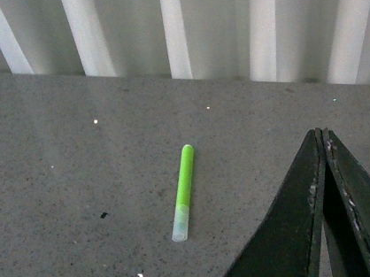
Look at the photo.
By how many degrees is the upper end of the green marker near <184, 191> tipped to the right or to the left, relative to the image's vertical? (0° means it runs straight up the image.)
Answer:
5° to the right
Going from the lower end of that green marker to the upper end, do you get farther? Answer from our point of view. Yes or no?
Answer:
yes
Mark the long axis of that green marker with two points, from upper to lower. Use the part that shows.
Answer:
<188, 144> and <179, 241>
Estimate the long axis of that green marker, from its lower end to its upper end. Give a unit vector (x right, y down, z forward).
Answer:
(0.06, -0.67, 0.74)
